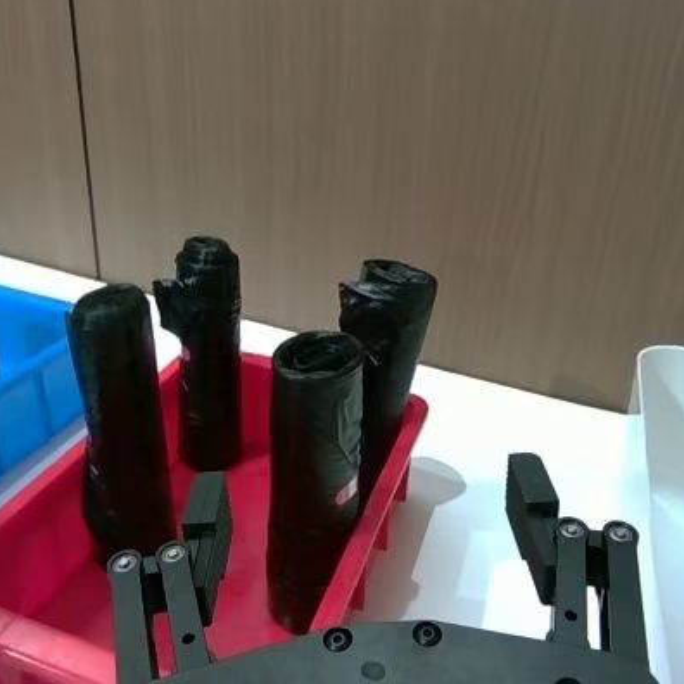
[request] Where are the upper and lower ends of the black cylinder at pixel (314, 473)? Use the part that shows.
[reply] (329, 331) and (297, 631)
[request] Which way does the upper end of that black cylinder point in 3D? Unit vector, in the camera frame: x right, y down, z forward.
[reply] x=0.10, y=-0.87, z=-0.49
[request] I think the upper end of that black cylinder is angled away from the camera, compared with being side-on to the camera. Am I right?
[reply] no
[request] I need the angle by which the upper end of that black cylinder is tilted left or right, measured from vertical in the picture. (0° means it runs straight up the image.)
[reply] 6 degrees right
